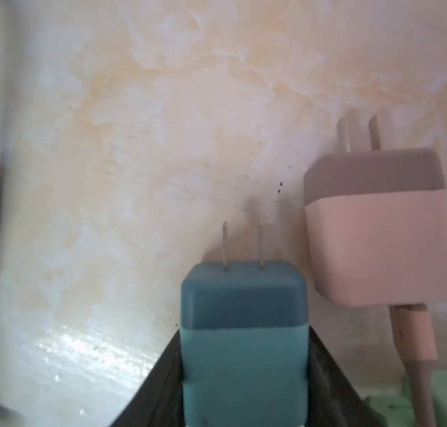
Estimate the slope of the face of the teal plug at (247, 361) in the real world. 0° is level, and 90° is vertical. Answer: 1 degree.
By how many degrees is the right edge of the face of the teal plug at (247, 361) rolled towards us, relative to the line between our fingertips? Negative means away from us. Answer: 0
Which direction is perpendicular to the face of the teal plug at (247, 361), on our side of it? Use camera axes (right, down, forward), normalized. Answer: x=-0.08, y=0.02, z=-1.00
